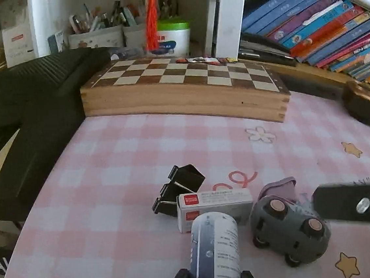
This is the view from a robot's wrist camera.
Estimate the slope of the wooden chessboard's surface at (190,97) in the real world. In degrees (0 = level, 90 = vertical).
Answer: 83 deg
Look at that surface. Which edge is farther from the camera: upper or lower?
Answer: Lower
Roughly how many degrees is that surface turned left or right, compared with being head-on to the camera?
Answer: 3 deg left
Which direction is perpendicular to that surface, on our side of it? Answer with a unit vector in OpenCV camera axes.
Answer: x=-0.06, y=0.46, z=-0.89
